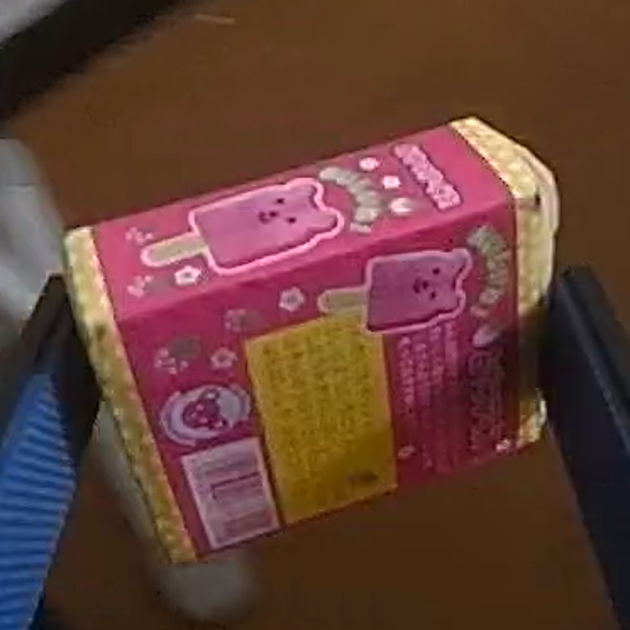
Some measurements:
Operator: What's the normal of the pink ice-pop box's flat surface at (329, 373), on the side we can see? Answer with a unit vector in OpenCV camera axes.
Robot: [0.25, 0.52, -0.82]
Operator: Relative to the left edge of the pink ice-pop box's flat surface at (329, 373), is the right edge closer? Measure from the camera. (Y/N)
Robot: N
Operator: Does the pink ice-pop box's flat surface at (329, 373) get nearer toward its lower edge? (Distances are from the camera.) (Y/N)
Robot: N
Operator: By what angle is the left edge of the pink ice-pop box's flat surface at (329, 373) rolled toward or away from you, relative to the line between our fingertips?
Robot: 15 deg toward me
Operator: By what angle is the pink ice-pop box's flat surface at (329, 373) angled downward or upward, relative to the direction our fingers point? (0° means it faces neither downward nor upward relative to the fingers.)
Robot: 3 deg downward
